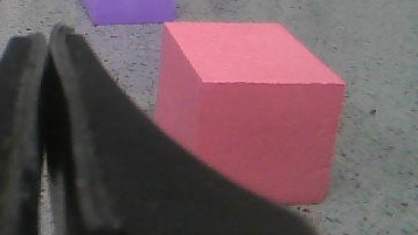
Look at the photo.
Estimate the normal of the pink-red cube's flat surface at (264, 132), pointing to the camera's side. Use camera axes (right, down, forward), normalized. x=0.29, y=0.53, z=-0.80
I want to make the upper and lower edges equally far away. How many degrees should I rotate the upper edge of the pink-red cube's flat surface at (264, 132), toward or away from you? Turn it away from me by 36 degrees
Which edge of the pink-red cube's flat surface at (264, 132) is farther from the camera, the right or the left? Right
